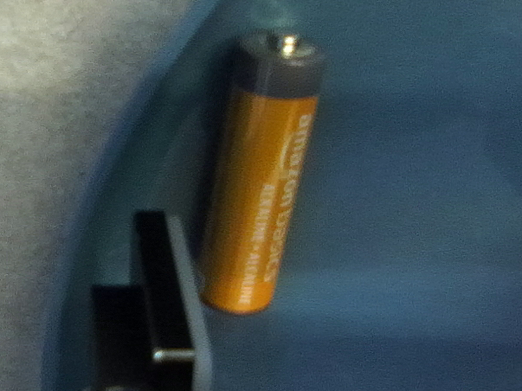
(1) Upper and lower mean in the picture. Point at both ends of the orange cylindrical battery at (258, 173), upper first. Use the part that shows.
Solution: (284, 31) and (233, 313)
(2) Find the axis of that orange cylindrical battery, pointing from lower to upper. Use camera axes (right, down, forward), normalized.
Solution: [0.16, -0.88, -0.44]
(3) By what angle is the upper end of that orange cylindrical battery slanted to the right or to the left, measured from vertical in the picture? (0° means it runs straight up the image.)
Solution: To the right by 10°
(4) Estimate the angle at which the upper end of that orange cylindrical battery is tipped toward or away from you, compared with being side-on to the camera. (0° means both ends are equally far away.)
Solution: Toward me by 26°
